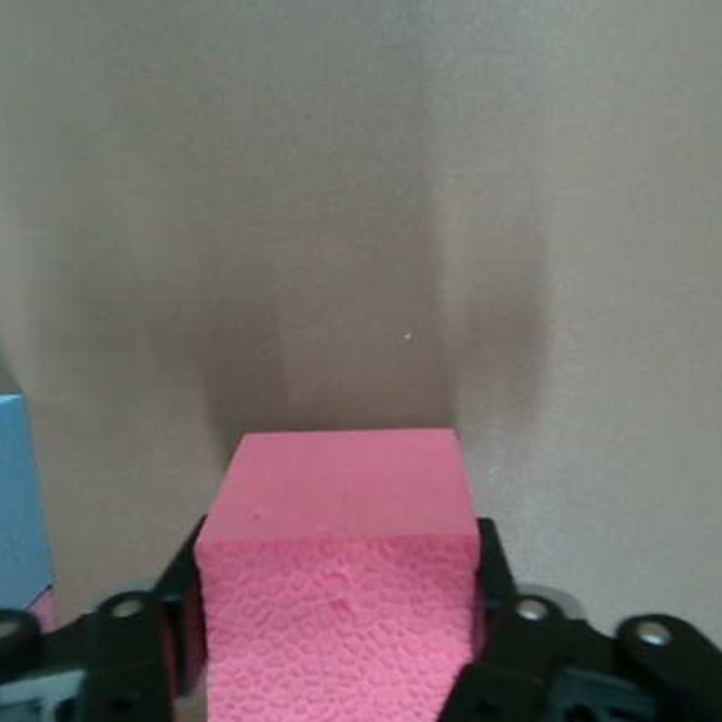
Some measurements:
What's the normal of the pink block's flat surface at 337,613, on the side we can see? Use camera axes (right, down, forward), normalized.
[-0.03, 0.29, -0.96]
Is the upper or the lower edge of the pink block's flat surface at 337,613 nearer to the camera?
The upper edge
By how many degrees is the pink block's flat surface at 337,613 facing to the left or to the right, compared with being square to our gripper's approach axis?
To the right by 1°
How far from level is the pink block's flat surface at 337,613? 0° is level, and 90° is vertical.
7°
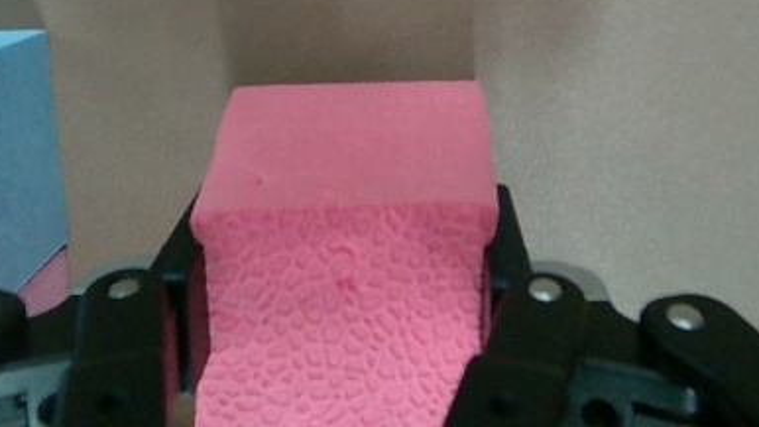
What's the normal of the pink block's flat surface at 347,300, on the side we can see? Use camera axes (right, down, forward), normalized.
[0.01, 0.43, -0.90]
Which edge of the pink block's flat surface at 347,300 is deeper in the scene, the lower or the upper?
The lower edge
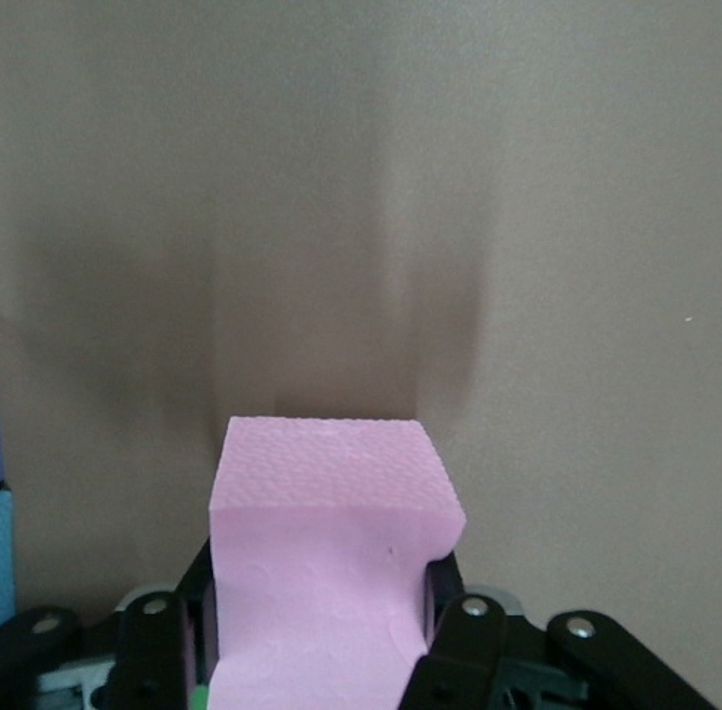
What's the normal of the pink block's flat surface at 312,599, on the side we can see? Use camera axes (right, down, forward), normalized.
[0.11, 0.25, -0.96]
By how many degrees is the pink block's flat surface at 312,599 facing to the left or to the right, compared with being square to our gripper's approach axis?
To the right by 7°
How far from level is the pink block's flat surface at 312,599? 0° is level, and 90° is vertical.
6°
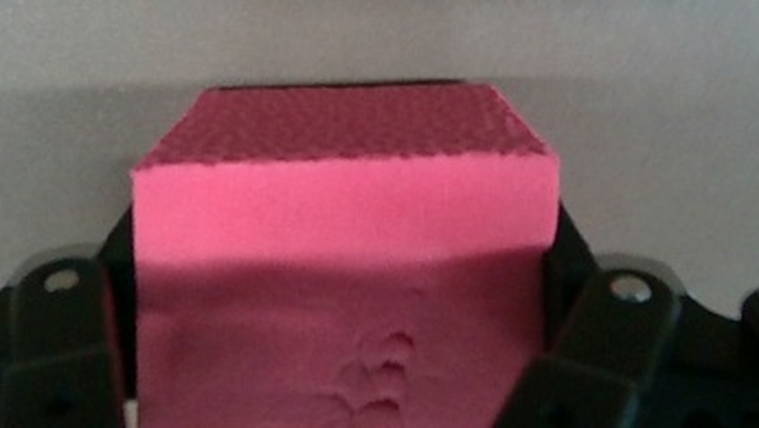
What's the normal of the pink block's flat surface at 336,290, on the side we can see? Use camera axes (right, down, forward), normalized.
[0.12, 0.31, -0.94]
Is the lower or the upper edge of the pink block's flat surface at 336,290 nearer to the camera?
The upper edge
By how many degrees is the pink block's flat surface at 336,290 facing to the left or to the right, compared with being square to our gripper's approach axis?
To the right by 9°
